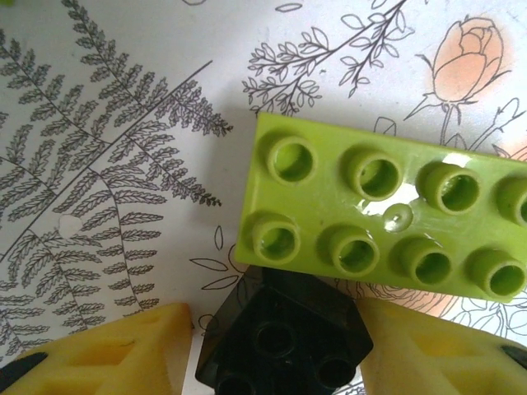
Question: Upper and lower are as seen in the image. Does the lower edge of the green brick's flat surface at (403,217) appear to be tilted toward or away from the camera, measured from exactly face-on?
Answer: away

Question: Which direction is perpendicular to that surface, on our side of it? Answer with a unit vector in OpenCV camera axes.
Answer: x=0.00, y=0.26, z=-0.97

